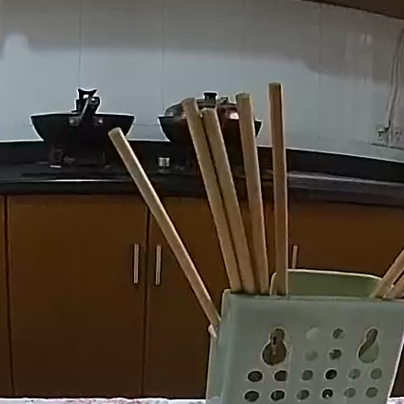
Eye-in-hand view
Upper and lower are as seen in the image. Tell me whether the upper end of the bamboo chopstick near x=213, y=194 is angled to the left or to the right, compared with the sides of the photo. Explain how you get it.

Ends: upper x=187, y=98; lower x=236, y=291
Result: left

